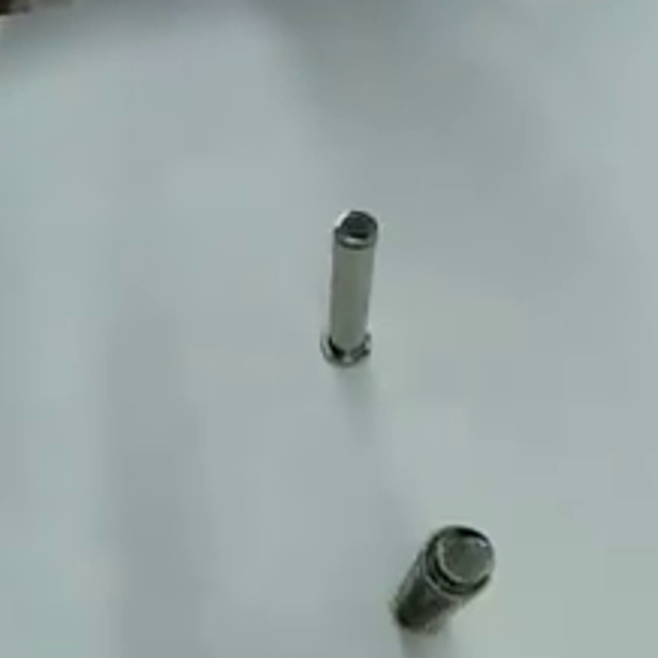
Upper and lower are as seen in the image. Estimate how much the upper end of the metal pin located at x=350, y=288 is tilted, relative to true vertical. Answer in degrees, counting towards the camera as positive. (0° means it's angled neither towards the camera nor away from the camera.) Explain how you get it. Ends: upper x=355, y=211; lower x=345, y=364
Axis, lower to upper (right, down, forward): x=0.02, y=-0.56, z=-0.83
Up: x=0.03, y=-0.59, z=-0.81
Result: 2
